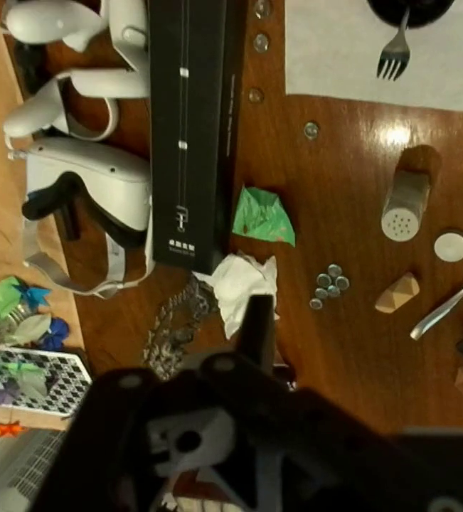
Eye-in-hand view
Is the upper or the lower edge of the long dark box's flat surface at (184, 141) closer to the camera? upper
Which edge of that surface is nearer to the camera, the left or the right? right
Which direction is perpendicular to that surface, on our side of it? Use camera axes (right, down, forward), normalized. [-0.33, 0.53, -0.78]
